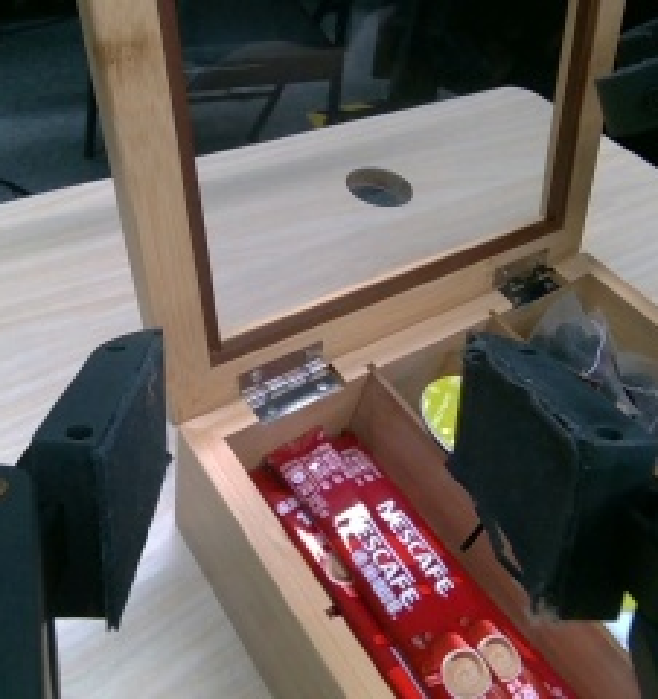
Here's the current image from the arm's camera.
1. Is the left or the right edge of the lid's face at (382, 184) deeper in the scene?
Right.
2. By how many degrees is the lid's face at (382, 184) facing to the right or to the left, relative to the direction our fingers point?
Right by 33°.
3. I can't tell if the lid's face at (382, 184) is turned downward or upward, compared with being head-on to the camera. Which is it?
Down.
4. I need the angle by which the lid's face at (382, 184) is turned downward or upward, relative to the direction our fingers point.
Down by 4°.
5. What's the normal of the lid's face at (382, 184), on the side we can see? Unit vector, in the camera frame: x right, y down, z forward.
x=0.63, y=0.31, z=-0.71
